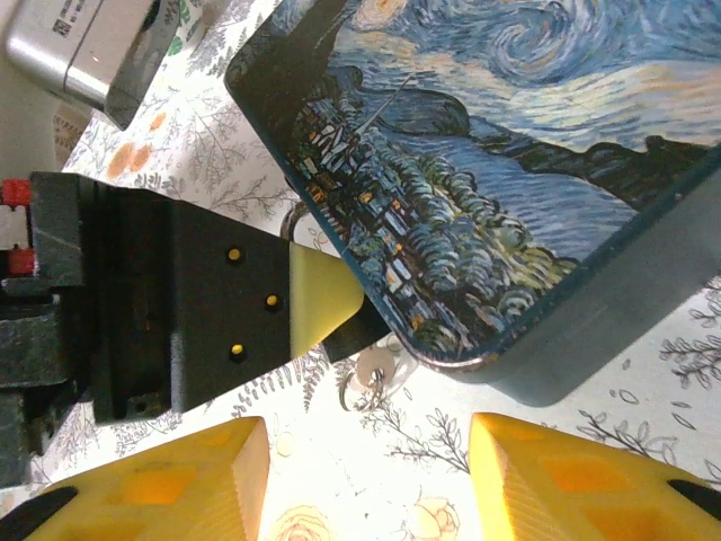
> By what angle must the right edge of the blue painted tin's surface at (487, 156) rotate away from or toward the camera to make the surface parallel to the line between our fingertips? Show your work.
Normal (right, down, forward): (-0.52, -0.33, -0.79)
Line between the fingertips: (1.00, -0.02, -0.01)
Result: turn it 30 deg away from the camera
